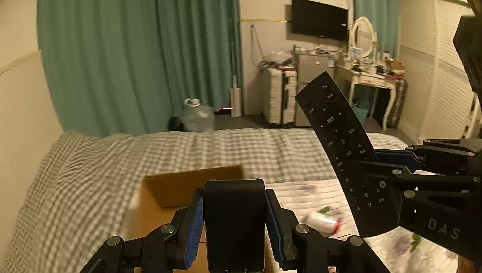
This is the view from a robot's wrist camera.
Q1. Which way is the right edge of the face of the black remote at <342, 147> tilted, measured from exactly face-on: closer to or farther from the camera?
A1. closer

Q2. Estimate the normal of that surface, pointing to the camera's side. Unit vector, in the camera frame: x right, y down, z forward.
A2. (-0.72, 0.00, -0.69)

